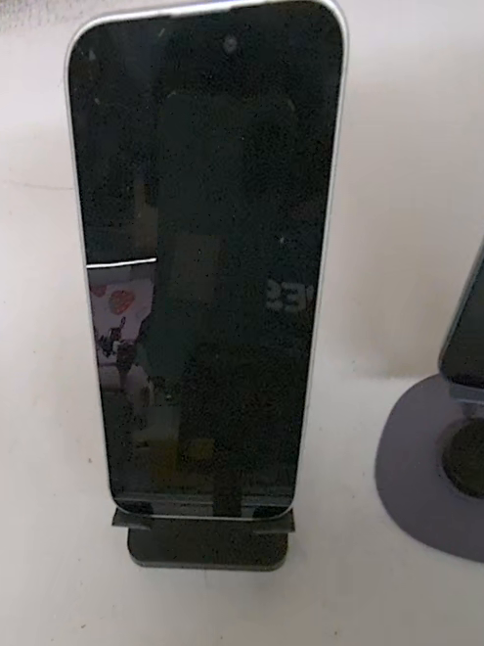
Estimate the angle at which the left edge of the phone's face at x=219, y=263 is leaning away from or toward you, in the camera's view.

away by 2 degrees

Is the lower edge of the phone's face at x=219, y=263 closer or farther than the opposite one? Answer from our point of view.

farther

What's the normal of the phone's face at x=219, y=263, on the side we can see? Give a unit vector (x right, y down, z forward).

x=0.00, y=0.42, z=-0.91

